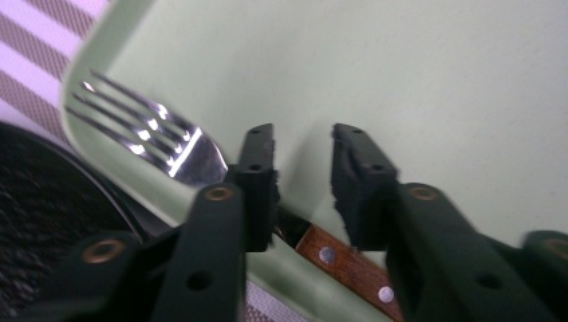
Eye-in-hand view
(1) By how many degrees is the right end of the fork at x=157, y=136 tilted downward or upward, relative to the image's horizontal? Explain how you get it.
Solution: Ends: right x=222, y=178; left x=77, y=86
Result: 32° down
